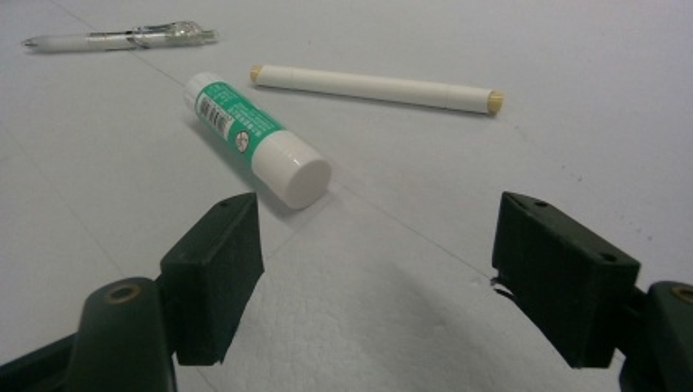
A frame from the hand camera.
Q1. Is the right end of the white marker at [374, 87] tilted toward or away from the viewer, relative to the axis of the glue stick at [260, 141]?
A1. away

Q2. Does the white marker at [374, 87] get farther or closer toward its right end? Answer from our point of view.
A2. closer

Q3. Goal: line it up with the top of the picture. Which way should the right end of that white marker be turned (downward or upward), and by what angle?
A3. turn it up by 7 degrees

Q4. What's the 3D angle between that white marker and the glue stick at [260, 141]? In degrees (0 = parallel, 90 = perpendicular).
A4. 32 degrees

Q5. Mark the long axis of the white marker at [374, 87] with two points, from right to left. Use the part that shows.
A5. [502, 102] and [250, 73]

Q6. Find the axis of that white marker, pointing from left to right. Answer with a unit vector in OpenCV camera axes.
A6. [0.96, 0.18, -0.21]

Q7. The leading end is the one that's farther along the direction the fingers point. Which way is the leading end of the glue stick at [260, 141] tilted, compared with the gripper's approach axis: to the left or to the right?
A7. left

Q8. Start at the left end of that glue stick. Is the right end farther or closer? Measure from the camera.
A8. closer

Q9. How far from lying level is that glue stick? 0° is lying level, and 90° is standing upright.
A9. 2 degrees

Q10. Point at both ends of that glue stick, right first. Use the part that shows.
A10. [321, 195] and [191, 79]

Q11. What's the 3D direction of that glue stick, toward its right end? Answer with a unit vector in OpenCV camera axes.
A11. [0.68, 0.57, -0.46]

